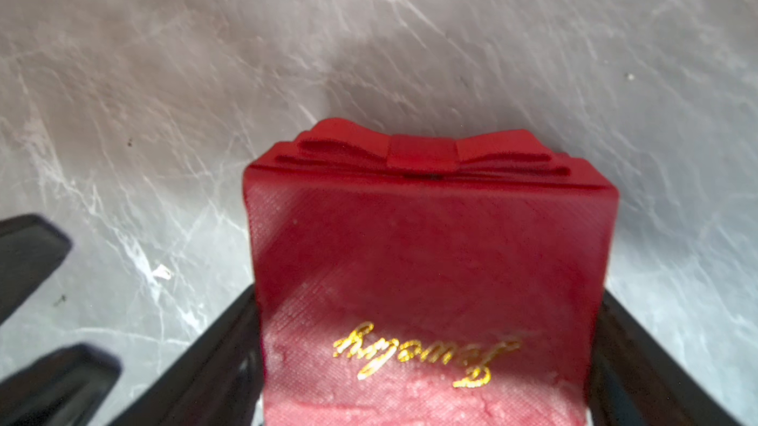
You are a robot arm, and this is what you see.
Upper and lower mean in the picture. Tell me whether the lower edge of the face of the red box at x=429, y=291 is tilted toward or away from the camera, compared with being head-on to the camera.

Away

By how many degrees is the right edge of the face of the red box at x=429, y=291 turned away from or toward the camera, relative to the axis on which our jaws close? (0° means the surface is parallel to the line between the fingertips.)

1 degree toward

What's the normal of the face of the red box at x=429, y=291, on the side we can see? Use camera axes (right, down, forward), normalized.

x=-0.13, y=0.42, z=-0.90

